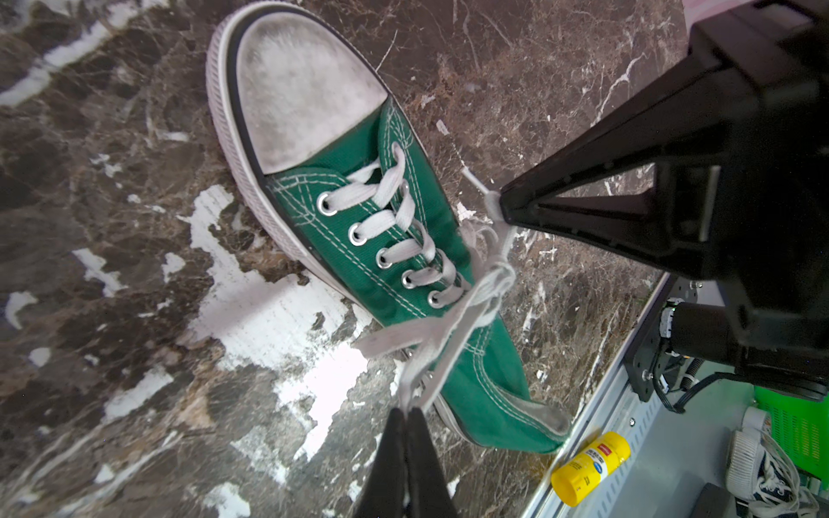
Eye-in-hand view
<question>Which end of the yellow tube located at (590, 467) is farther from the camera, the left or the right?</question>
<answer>right</answer>
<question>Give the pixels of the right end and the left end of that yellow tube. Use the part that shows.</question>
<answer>(622, 436) and (559, 497)</answer>
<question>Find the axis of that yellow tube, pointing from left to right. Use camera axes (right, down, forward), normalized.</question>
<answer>[0.83, -0.15, 0.53]</answer>
